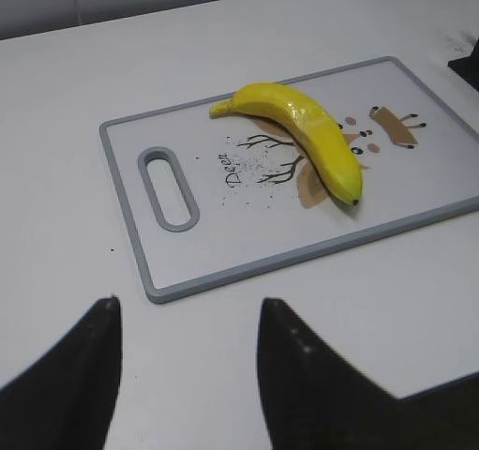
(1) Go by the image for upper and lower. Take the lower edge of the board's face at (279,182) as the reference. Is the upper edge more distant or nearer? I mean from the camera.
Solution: More distant.
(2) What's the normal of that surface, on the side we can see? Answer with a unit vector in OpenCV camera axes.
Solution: [0.06, -0.59, -0.80]
